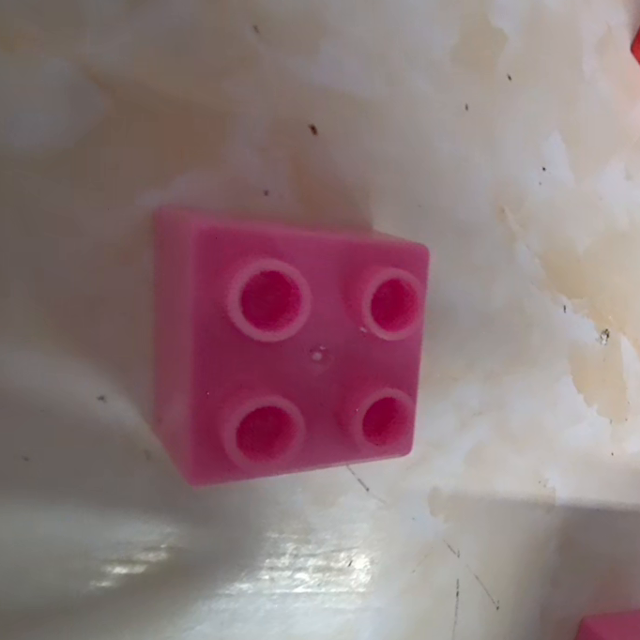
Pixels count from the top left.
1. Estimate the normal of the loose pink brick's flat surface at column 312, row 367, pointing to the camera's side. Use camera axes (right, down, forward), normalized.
x=0.37, y=0.20, z=-0.91
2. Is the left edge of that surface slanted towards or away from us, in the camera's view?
towards us
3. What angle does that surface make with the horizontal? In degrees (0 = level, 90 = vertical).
1°
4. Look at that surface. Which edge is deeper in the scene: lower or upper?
the lower edge
